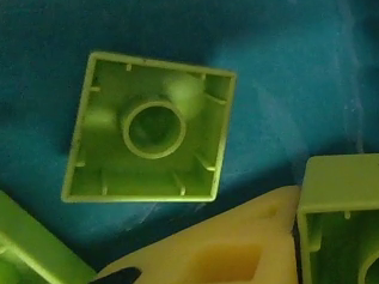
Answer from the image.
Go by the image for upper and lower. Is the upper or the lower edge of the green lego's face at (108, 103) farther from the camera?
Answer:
The lower edge
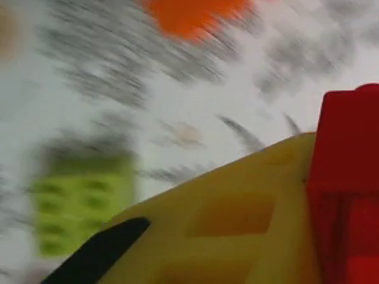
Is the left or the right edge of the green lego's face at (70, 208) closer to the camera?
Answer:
The right edge
